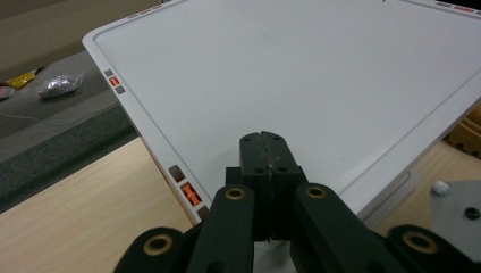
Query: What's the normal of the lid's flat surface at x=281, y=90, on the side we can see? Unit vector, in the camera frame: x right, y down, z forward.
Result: [-0.11, -0.65, -0.75]
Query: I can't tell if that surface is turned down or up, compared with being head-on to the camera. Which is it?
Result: up
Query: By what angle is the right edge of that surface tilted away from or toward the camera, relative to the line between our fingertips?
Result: toward the camera by 6 degrees
